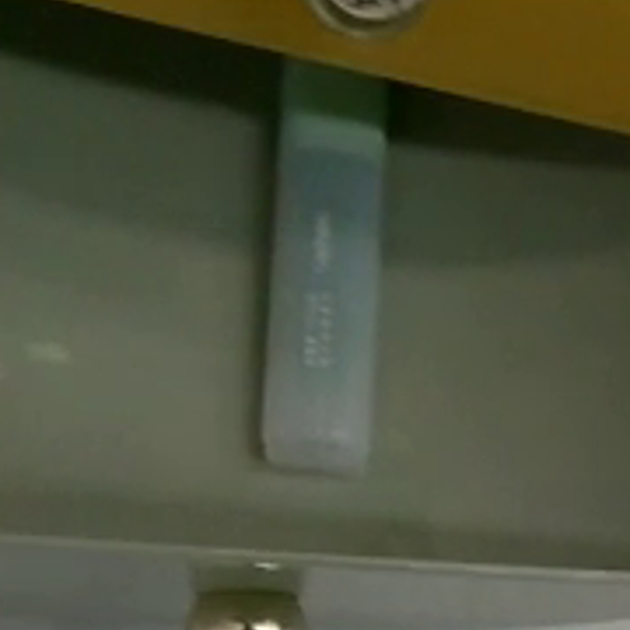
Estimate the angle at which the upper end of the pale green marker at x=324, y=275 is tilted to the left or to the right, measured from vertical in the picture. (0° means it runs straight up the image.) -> 4 deg right
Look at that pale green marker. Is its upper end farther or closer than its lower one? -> farther
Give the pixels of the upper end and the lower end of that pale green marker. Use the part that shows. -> x=340, y=70 and x=309, y=471
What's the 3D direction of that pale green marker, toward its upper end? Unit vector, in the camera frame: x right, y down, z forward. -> [0.09, -0.97, 0.21]
